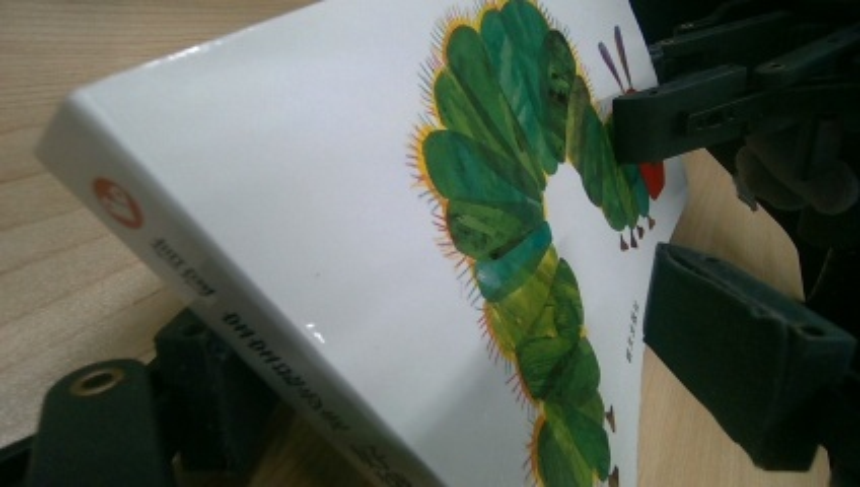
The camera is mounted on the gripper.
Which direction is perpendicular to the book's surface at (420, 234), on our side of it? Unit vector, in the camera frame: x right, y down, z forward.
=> (0.69, -0.22, -0.69)
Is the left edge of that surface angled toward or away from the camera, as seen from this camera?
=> Toward.
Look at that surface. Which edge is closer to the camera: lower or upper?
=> Lower.
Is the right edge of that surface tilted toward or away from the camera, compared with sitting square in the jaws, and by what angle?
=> 43° away.
